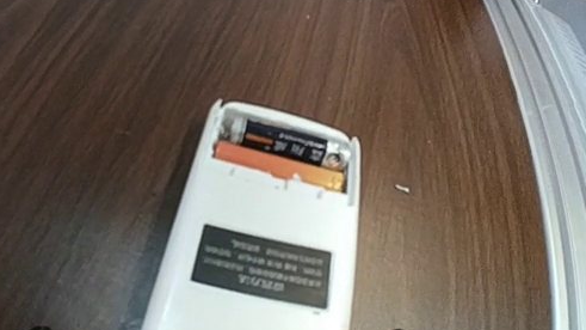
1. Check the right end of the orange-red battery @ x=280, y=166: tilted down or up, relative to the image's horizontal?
Down
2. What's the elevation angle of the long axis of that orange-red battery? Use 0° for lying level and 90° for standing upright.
2 degrees
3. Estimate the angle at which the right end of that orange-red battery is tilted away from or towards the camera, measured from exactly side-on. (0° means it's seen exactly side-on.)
6 degrees away from the camera
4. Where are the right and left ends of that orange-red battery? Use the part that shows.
x=345, y=183 and x=215, y=148
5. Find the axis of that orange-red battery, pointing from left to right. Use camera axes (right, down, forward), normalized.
[0.96, 0.26, 0.13]
